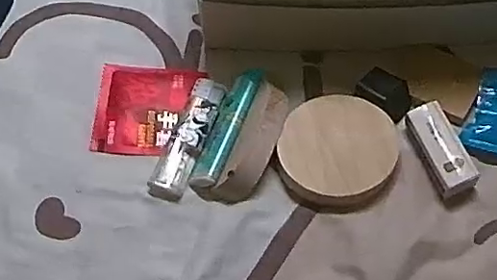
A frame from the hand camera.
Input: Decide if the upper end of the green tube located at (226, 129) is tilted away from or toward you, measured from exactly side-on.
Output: away from me
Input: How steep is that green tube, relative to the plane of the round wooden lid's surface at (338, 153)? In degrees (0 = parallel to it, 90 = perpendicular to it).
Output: 2 degrees
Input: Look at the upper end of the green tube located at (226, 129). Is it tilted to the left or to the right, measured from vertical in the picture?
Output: to the right
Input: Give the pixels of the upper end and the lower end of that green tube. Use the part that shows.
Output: (253, 67) and (199, 189)
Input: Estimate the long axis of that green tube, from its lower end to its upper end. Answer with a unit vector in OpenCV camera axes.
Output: x=0.33, y=-0.86, z=0.39
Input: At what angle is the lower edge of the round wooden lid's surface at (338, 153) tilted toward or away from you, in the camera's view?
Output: 26 degrees toward me
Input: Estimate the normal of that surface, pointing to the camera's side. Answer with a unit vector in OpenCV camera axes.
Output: x=-0.02, y=-0.45, z=-0.89
